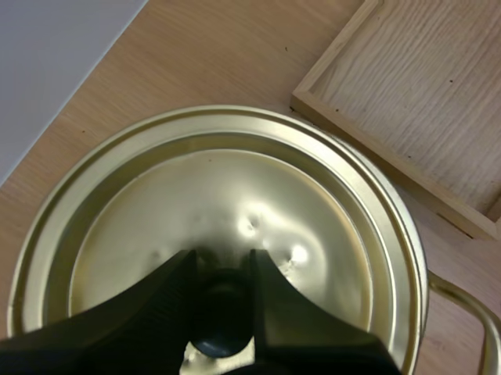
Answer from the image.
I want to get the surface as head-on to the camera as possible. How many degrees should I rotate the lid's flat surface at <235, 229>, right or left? Turn it right by 3 degrees
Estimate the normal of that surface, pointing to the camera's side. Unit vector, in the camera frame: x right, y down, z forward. x=0.00, y=-0.06, z=-1.00
